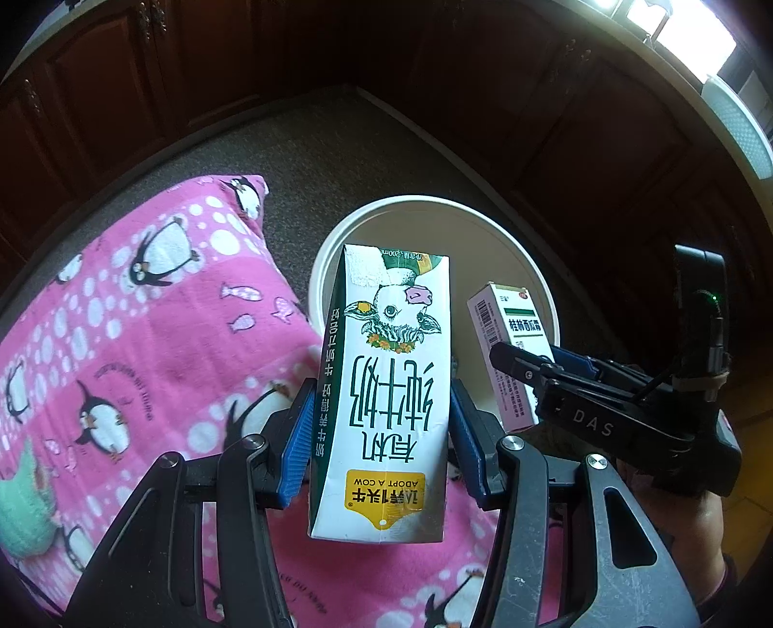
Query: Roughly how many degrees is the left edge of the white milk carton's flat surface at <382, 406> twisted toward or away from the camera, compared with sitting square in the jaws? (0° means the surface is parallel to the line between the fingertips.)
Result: 5 degrees toward the camera
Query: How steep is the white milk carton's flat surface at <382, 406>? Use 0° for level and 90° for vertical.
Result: 4 degrees
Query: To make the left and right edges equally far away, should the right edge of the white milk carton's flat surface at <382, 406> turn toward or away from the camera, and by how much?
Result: turn it 6 degrees toward the camera
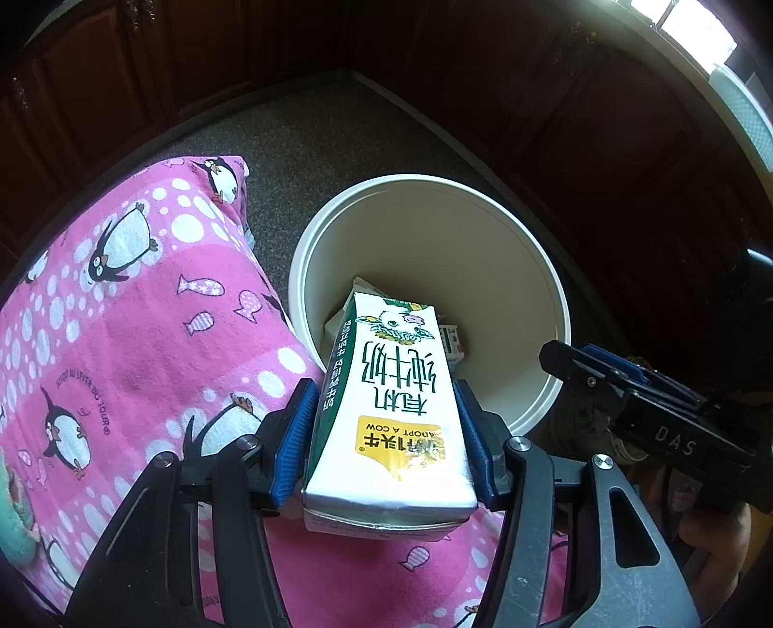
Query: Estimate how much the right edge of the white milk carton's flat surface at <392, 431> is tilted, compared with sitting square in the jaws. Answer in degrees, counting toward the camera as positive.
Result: -5
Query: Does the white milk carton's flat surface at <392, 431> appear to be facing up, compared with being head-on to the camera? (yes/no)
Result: yes
